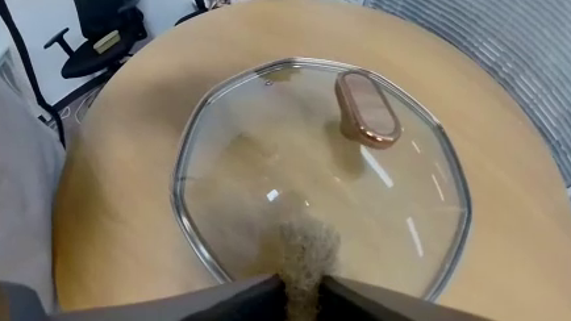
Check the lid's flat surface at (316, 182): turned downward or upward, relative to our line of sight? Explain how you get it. Normal (right, down, forward): [0.05, -0.53, -0.85]
Result: up
